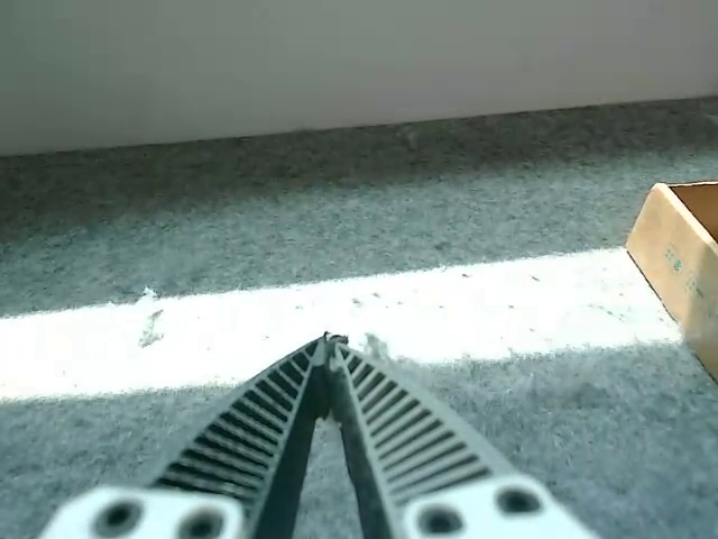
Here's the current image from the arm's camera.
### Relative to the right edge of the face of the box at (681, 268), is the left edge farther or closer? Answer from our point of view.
Farther

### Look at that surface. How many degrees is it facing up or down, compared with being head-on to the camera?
6 deg down

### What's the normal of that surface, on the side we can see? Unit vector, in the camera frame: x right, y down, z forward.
[-1.00, 0.06, -0.02]

